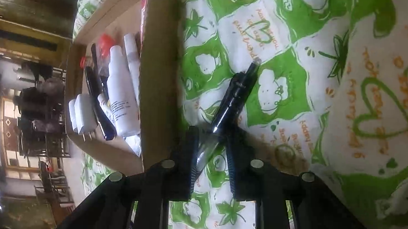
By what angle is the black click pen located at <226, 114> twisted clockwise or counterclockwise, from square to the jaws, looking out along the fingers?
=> Clockwise by 24 degrees.
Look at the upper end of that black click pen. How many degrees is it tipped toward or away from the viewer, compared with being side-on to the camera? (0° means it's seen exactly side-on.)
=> Toward the viewer by 21 degrees.
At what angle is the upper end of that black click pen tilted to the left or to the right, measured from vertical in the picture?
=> To the right by 28 degrees.
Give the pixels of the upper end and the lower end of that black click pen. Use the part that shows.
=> <255, 56> and <194, 169>
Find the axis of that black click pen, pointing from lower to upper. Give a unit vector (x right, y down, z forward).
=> (0.41, -0.83, -0.37)
